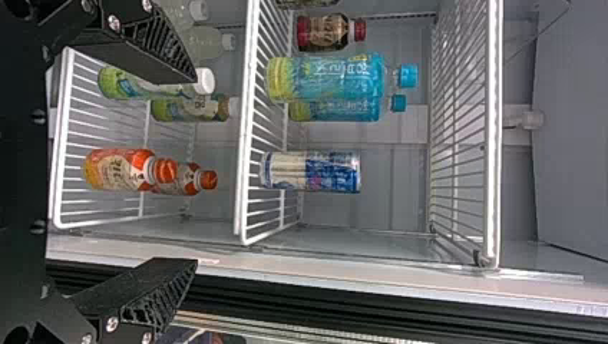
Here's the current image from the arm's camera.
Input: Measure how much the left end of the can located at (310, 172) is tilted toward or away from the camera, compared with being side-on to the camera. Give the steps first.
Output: Ends: left (260, 171); right (360, 172)
Axis, right to left (right, down, forward): x=-0.98, y=-0.01, z=0.17
Result: Away from the camera by 9°
